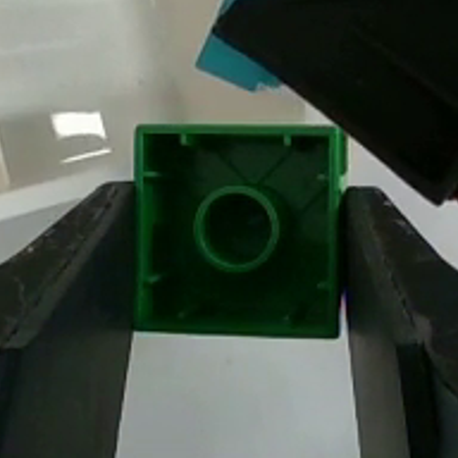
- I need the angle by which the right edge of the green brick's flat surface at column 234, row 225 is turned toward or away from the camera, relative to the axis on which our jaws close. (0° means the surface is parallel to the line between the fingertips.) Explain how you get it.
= Normal (right, down, forward): [-0.20, -0.01, -0.98]
Line between the fingertips: [1.00, 0.00, -0.07]
Result: 8 degrees toward the camera.
